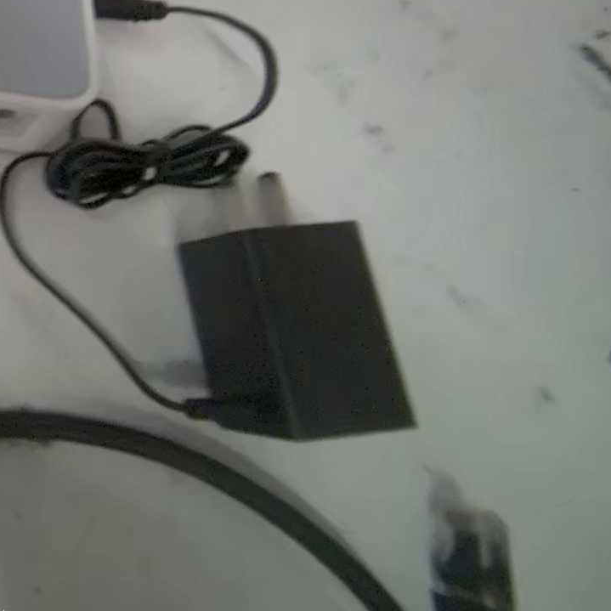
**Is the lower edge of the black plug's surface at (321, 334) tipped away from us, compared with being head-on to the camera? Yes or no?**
no

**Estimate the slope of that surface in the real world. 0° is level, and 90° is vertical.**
1 degree

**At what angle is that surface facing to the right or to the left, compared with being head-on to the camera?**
to the right by 48 degrees

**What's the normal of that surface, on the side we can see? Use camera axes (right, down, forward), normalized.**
x=0.73, y=-0.14, z=-0.67

